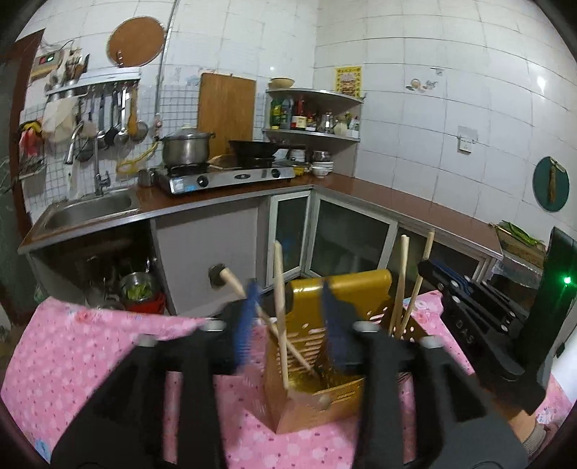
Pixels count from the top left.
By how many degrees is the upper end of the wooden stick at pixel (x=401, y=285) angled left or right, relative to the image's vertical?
right by 8°

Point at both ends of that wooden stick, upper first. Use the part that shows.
(x=405, y=234) and (x=392, y=335)

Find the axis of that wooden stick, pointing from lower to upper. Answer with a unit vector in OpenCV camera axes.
[0.04, -1.00, -0.04]

